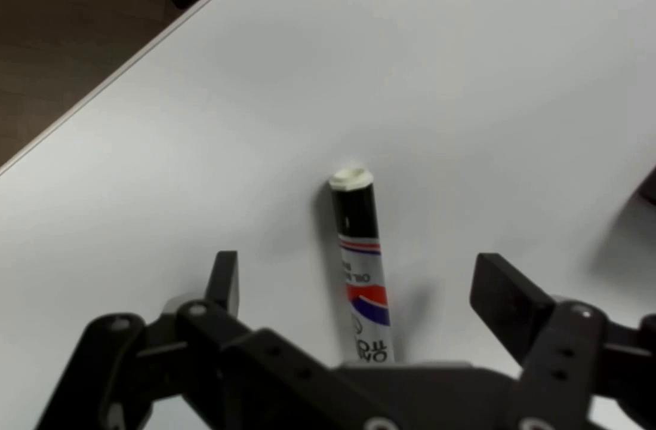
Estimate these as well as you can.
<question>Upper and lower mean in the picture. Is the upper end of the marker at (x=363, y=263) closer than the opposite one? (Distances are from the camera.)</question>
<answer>Yes</answer>
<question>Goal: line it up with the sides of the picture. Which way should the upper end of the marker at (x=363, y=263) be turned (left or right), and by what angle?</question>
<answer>Turn it right by 8°</answer>
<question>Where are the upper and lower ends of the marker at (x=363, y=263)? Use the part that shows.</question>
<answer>(x=350, y=168) and (x=377, y=363)</answer>
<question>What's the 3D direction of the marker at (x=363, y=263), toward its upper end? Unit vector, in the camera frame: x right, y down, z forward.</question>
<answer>[-0.15, -0.92, -0.36]</answer>
